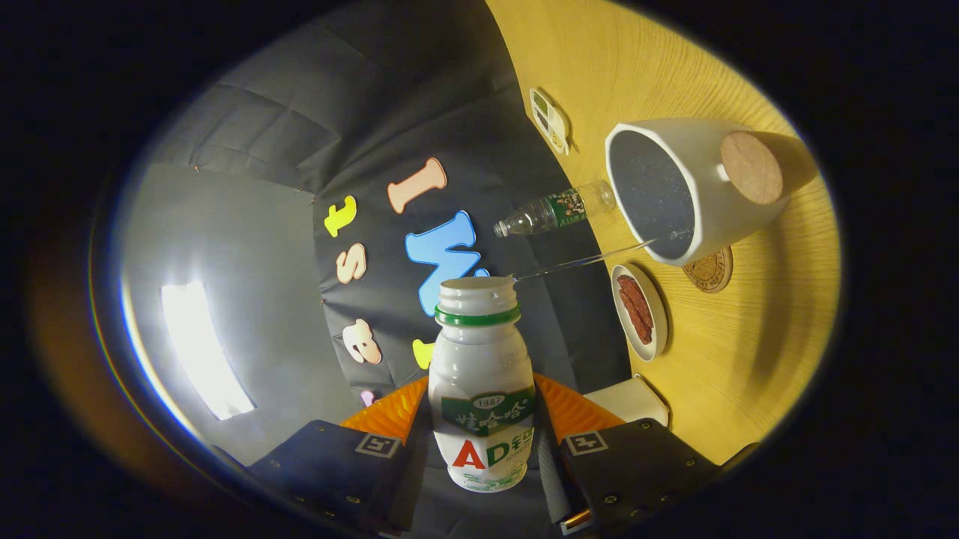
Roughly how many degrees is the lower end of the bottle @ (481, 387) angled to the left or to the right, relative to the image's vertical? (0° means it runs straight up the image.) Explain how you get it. Ends: lower (479, 492); upper (484, 277)
Result: 1° left
